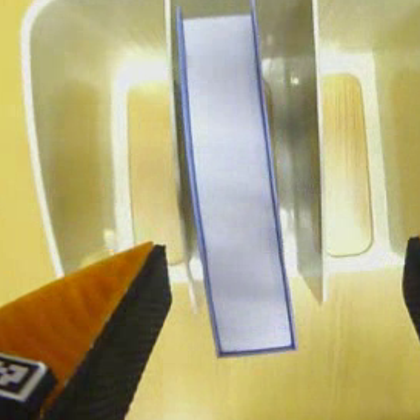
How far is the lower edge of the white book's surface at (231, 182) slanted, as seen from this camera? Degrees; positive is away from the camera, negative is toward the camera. 5
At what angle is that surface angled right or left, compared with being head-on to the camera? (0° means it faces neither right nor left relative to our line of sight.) 7° left
